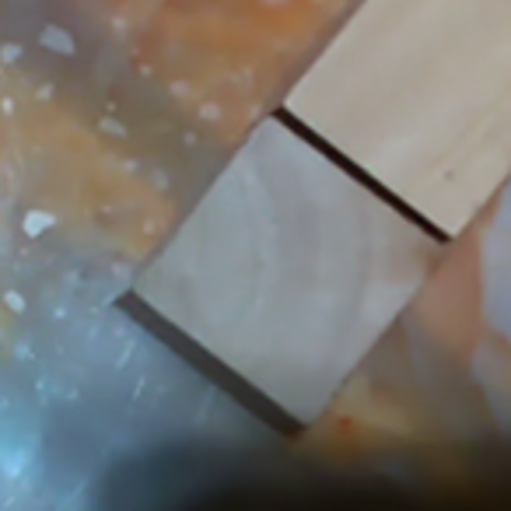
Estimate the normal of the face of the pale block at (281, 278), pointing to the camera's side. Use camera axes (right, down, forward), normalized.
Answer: x=0.16, y=-0.08, z=-0.98
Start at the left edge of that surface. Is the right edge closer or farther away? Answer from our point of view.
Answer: farther away
